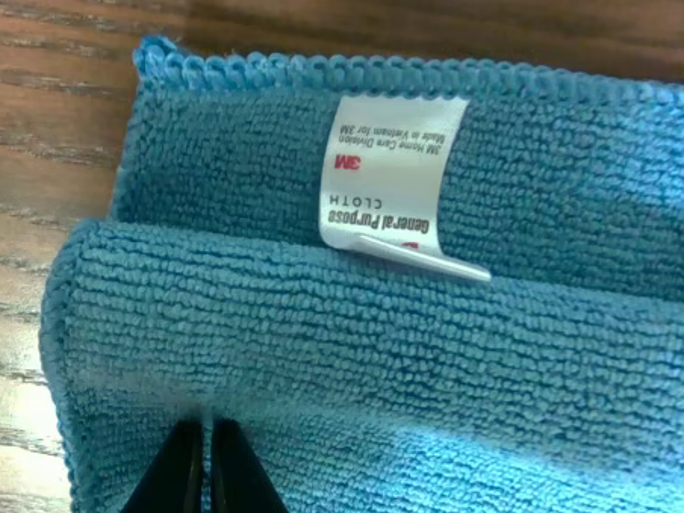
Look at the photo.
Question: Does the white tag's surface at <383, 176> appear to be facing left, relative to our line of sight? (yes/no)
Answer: no

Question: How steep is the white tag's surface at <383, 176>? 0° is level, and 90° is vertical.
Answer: 12 deg

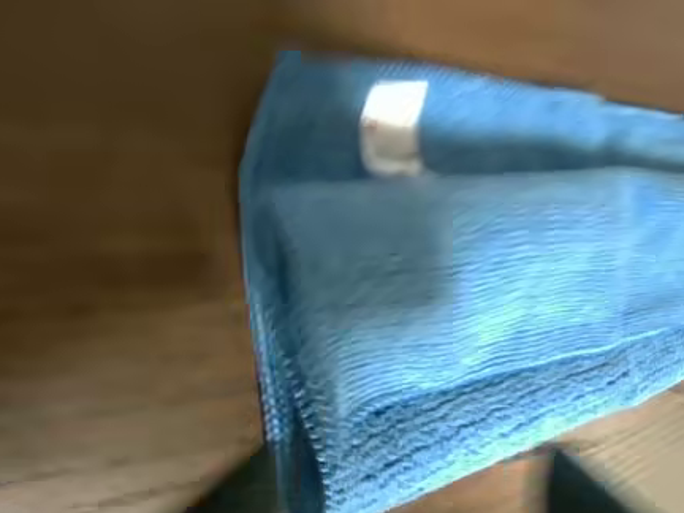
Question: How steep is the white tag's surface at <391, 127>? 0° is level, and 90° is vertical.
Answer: 2 deg

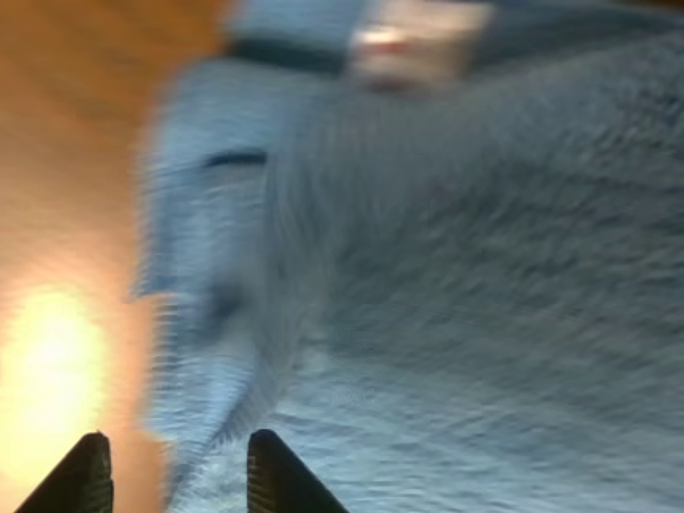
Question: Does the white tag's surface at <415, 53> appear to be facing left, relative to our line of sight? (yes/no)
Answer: no

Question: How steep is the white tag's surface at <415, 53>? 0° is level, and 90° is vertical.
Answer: 2 deg

